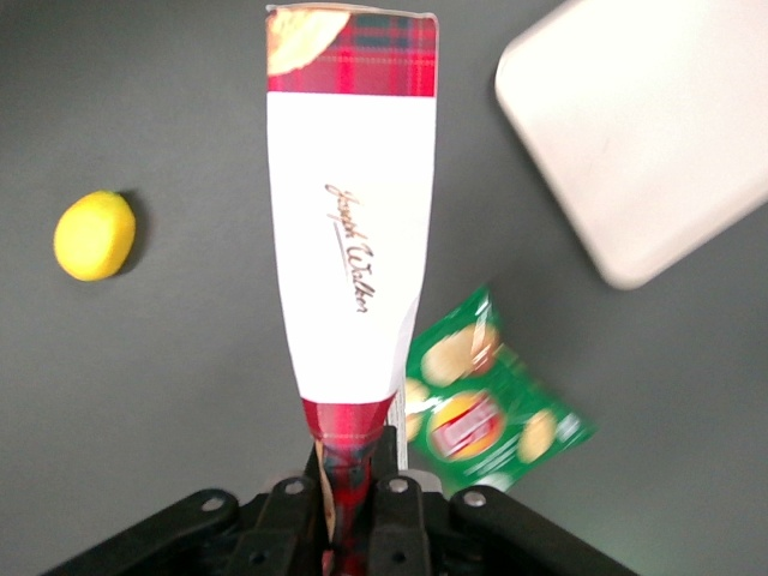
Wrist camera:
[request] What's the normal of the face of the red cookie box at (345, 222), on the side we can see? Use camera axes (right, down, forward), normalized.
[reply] (0.10, 0.14, -0.98)
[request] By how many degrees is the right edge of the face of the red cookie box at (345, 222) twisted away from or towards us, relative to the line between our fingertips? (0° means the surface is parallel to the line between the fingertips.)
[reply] 6° away from us
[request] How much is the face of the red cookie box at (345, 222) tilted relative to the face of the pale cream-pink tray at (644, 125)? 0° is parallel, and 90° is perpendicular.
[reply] 7°
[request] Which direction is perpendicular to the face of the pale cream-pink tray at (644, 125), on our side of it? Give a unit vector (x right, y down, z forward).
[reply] (-0.01, 0.20, -0.98)
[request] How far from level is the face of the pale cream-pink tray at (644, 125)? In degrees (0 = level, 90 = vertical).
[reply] 4°
